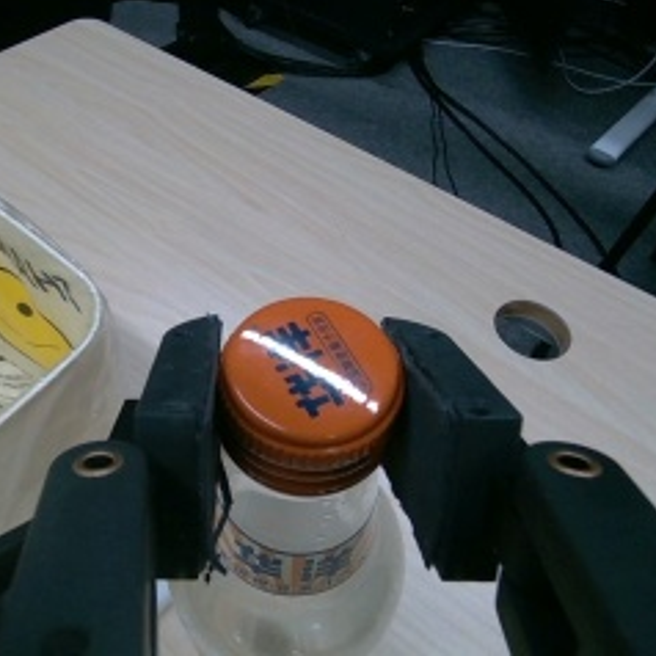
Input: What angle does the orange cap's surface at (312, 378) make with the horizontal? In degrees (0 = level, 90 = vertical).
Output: 7°
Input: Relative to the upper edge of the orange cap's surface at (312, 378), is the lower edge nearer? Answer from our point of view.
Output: yes
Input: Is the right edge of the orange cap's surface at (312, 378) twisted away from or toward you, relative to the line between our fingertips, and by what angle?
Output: 0°
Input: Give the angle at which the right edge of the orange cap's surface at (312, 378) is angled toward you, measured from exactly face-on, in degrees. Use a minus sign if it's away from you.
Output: -7
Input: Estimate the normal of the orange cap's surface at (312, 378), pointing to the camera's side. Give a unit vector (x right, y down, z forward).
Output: x=0.11, y=-0.69, z=-0.71
